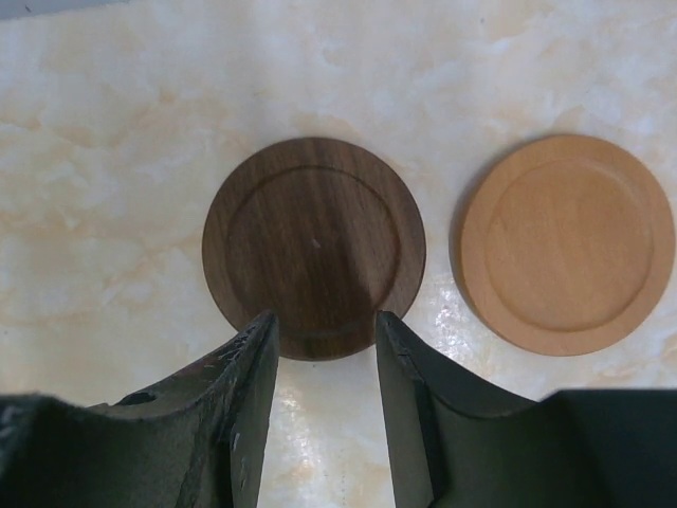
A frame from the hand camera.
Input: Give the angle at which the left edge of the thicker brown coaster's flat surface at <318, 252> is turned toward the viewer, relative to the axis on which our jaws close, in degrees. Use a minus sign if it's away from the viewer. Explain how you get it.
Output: Normal (right, down, forward): x=0.01, y=0.06, z=-1.00
Line between the fingertips: x=1.00, y=0.01, z=0.01
Result: 0
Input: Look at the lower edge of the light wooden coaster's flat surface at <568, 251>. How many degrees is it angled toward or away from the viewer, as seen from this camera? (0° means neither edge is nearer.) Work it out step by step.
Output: Normal (right, down, forward): x=0.01, y=0.05, z=-1.00
Result: 3° away from the viewer.
